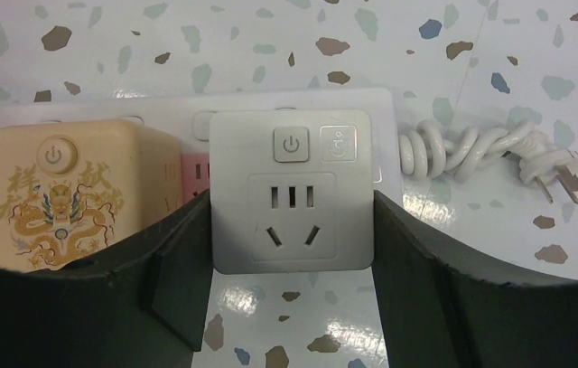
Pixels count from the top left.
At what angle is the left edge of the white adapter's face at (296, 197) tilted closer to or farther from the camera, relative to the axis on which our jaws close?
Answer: 1 degree closer
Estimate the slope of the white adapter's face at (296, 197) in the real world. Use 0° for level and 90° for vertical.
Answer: 4 degrees
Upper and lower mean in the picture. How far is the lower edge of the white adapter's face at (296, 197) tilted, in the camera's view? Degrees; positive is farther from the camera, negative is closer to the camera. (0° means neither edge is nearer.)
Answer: 7
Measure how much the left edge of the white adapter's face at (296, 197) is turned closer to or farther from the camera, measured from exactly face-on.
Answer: 1 degree closer
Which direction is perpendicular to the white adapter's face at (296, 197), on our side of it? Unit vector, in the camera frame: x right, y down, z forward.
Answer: [0.00, 0.08, -1.00]
